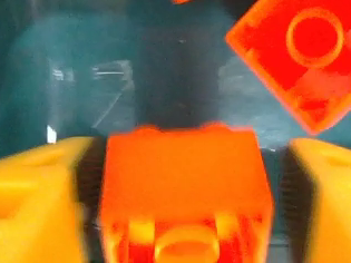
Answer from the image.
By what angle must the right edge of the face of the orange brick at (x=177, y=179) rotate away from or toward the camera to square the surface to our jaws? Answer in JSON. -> {"turn": "toward", "degrees": 2}
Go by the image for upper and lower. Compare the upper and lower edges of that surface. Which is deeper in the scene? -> Upper.
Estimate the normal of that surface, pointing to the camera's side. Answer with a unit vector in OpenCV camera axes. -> (-0.02, -0.65, -0.76)
